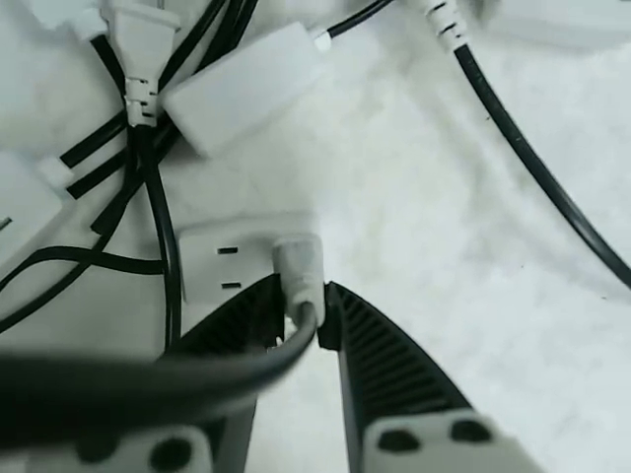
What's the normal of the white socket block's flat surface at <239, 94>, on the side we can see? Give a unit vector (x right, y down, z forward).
(0.16, 0.16, -0.97)
